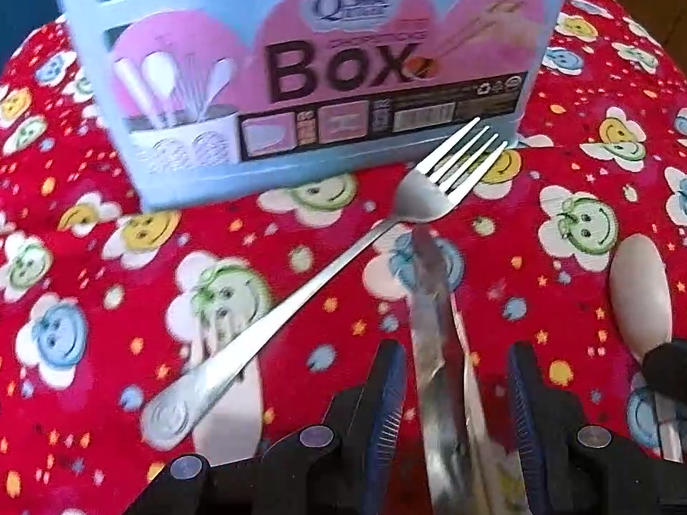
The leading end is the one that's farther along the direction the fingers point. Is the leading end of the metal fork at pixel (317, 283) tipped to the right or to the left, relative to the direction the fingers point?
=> to the right
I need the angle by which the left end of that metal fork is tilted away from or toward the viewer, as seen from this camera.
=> toward the viewer by 18 degrees
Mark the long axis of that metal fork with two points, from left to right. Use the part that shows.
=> (145, 440) and (500, 133)
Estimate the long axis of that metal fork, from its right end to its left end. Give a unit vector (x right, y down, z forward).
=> (-0.73, 0.61, -0.31)
